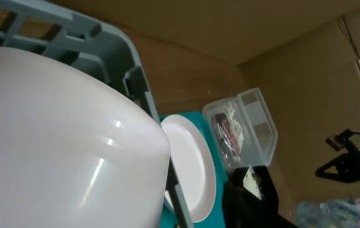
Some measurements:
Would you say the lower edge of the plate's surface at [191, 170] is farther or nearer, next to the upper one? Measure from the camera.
nearer
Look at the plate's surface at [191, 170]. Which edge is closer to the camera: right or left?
left
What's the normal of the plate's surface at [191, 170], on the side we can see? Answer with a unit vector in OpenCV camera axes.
[0.78, -0.36, -0.51]
